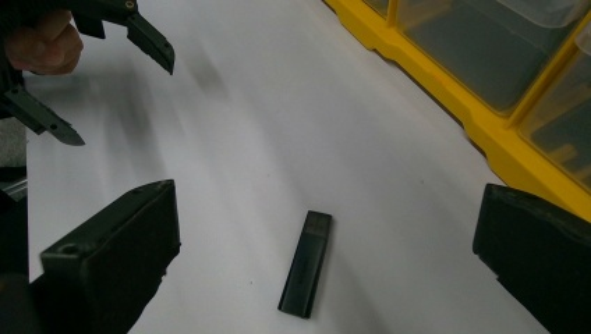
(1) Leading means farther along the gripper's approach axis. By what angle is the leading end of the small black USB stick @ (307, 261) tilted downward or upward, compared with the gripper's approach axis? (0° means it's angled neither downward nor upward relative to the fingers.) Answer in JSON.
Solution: {"direction": "up", "degrees": 42}
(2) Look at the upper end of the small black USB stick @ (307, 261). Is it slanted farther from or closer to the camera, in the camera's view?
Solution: farther
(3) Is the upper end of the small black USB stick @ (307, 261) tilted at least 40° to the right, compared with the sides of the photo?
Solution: no
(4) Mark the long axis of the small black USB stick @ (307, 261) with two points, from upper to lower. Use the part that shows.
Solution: (321, 212) and (292, 315)
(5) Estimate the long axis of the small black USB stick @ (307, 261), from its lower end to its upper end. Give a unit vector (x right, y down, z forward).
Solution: x=0.29, y=-0.83, z=0.47
